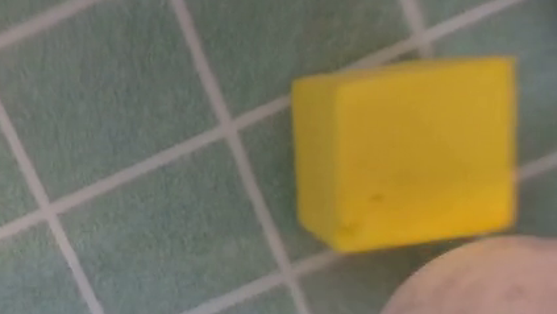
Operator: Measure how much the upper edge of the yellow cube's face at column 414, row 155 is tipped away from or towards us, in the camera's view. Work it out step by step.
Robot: Normal (right, down, forward): x=0.18, y=0.08, z=-0.98
Result: towards by 5 degrees
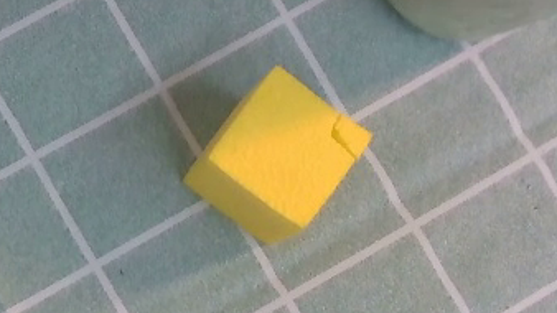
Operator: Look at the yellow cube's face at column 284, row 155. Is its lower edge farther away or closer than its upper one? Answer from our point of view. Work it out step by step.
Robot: Normal (right, down, forward): x=0.30, y=-0.23, z=-0.93
Result: closer
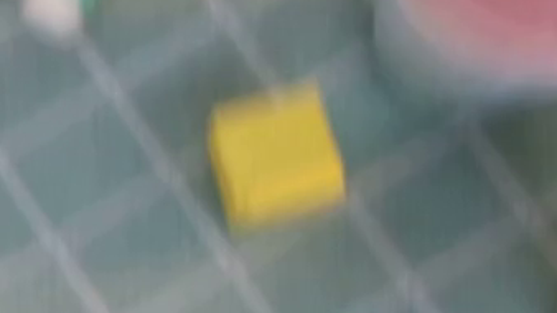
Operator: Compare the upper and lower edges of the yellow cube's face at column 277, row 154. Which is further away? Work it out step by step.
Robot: Normal (right, down, forward): x=0.07, y=-0.23, z=-0.97
Result: upper
